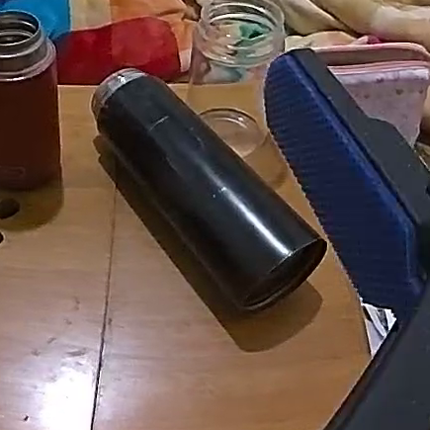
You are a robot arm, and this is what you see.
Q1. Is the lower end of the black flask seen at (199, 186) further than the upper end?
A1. no

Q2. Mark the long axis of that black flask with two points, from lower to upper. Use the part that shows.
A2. (292, 290) and (106, 78)

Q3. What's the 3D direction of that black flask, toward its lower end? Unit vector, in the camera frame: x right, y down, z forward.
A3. (0.57, 0.67, -0.47)

